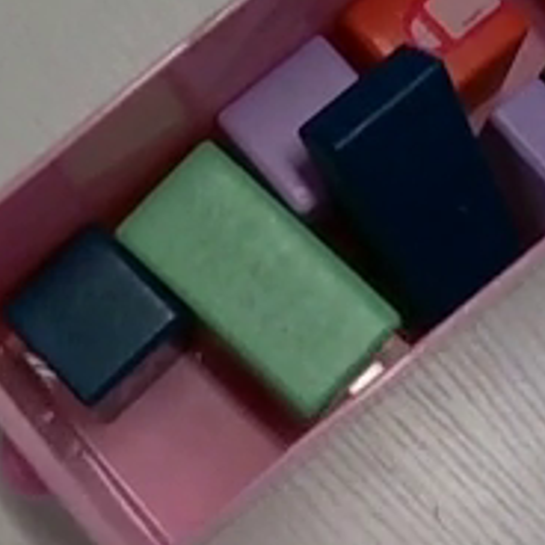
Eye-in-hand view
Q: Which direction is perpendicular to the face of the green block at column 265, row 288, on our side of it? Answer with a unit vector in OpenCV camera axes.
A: [-0.01, -0.22, -0.98]
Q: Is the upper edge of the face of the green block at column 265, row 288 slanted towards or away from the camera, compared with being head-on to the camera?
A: away from the camera
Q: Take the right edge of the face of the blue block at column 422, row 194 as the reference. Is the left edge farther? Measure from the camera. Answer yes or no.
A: no
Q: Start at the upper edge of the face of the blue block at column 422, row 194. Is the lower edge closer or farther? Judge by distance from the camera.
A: farther
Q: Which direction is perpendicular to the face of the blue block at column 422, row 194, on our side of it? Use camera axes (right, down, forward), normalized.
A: [0.45, 0.36, -0.82]
